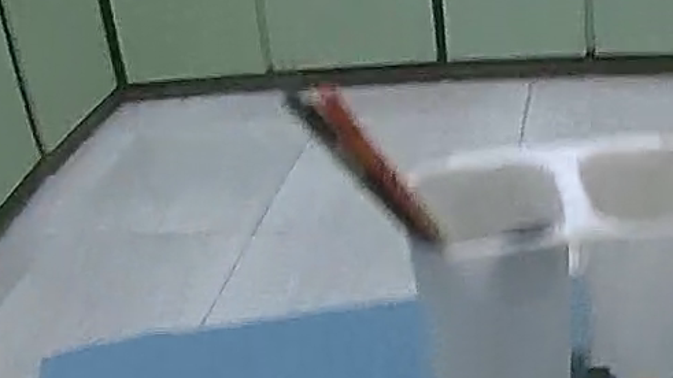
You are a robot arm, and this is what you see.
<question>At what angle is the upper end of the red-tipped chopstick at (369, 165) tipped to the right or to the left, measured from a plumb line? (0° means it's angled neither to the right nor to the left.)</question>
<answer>to the left by 24°</answer>
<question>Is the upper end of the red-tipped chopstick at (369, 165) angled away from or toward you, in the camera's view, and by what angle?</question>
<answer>toward me by 44°</answer>
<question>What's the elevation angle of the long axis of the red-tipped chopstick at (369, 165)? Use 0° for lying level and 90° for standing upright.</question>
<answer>60°</answer>
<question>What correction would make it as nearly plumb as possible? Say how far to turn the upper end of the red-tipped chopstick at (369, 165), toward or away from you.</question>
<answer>turn it away from me by 20°</answer>
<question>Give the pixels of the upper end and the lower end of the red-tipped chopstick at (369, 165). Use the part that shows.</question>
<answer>(299, 83) and (440, 245)</answer>
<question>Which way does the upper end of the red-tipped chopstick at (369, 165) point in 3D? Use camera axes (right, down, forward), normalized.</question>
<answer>(-0.51, -0.52, -0.68)</answer>
